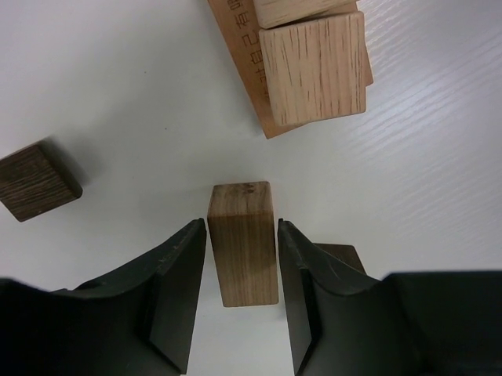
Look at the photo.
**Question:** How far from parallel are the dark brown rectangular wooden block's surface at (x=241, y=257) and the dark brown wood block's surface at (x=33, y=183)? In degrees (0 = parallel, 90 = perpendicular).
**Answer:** 2 degrees

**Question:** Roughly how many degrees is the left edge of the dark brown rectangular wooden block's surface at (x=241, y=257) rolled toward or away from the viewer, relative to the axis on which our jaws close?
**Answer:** 1 degree away

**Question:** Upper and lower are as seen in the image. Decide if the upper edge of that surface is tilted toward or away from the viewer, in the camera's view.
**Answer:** Toward

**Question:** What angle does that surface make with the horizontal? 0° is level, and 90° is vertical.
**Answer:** 1 degree

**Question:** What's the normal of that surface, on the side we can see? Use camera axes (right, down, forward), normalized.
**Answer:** (-0.02, 0.47, -0.88)

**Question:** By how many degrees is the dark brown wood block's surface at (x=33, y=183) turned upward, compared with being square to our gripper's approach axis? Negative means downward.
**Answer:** 23

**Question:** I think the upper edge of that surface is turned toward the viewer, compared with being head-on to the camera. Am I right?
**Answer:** Yes

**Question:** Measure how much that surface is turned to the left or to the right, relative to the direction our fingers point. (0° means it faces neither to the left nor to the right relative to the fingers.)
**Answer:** 1 degree right

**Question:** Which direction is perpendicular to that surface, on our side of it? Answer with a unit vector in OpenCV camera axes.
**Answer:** (0.01, 0.45, -0.89)

